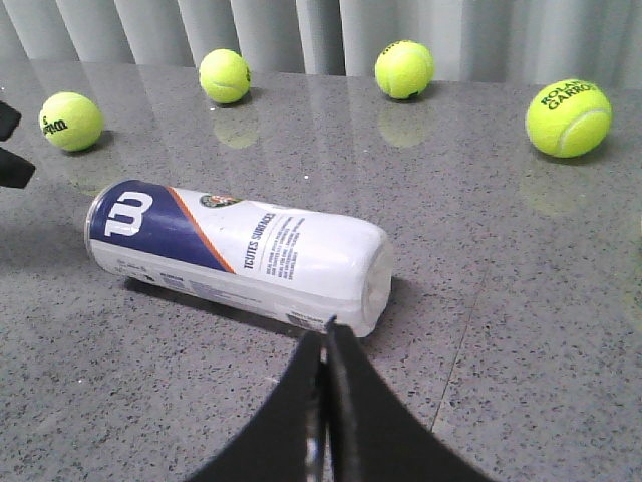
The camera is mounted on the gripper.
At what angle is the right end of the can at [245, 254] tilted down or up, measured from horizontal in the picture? 12° down
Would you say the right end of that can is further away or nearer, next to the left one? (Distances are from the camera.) Nearer
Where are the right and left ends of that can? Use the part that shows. [391, 287] and [86, 219]
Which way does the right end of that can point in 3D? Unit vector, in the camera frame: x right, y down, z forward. (0.90, 0.18, -0.39)
